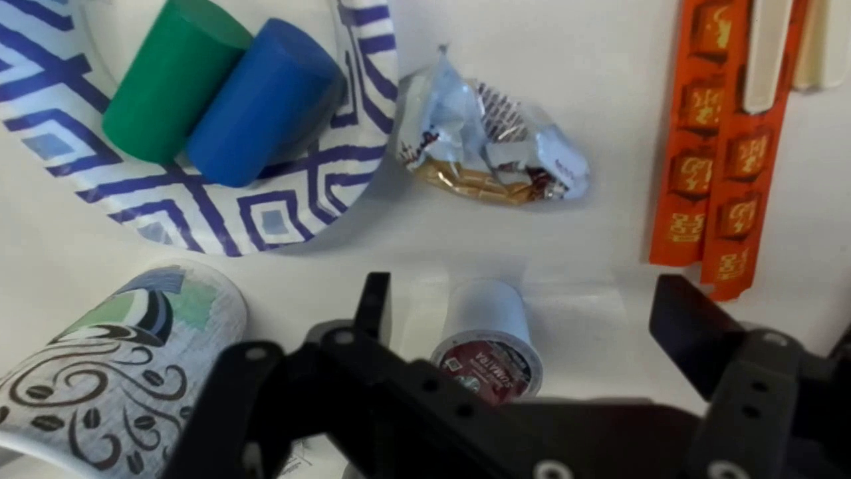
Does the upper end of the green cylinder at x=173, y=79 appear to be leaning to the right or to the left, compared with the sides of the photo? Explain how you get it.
Ends: upper x=219, y=6; lower x=126, y=153
Result: right
